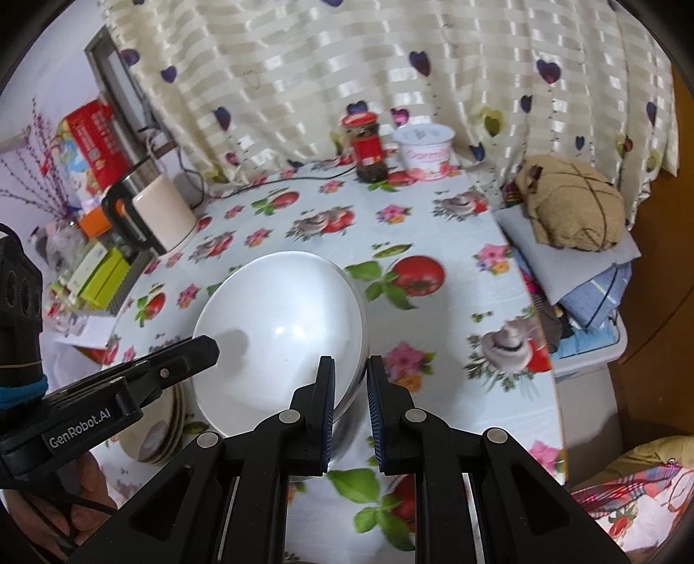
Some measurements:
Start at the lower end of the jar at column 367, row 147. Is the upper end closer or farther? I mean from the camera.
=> closer
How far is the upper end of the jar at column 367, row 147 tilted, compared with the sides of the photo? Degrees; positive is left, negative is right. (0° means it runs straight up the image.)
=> 13
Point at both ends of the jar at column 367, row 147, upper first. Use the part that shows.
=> column 359, row 112 and column 375, row 182
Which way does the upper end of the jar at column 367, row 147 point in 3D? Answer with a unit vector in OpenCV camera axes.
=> [-0.23, -0.62, -0.75]
